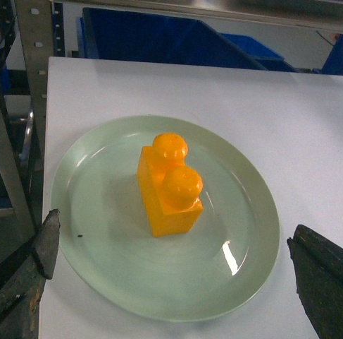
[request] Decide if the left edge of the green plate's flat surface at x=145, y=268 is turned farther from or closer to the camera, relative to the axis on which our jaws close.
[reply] Closer.
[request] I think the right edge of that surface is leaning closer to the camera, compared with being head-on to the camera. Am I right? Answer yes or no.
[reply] No.
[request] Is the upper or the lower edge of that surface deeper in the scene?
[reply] Upper.
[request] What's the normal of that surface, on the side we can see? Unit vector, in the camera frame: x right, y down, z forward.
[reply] (0.25, -0.62, -0.75)
